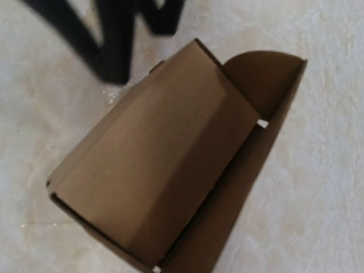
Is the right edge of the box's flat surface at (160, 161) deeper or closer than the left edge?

deeper

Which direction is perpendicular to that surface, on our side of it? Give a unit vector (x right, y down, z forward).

[0.44, -0.14, -0.89]

